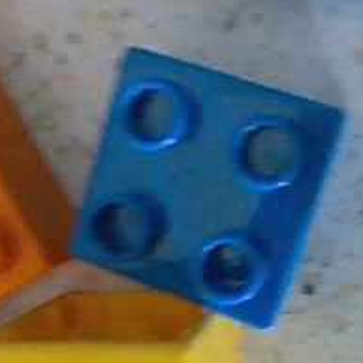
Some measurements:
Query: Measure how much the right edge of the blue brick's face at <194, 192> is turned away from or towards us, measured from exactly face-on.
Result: towards us by 15°
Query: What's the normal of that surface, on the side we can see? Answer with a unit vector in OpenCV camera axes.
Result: [-0.27, 0.05, -0.96]
